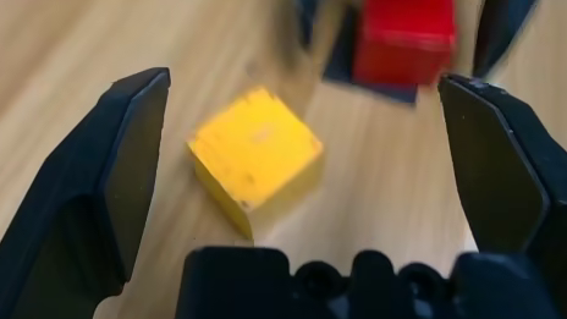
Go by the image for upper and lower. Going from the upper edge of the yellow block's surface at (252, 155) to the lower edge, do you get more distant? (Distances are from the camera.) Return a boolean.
false

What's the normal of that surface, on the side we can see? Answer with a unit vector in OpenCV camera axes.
[-0.01, -0.39, -0.92]

